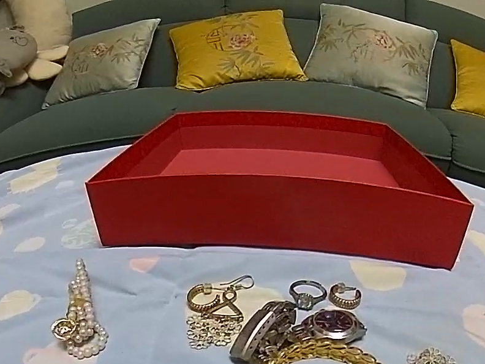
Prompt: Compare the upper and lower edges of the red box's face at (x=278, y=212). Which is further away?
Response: lower

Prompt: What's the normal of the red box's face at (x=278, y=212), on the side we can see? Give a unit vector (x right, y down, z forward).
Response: (-0.06, 0.35, -0.93)

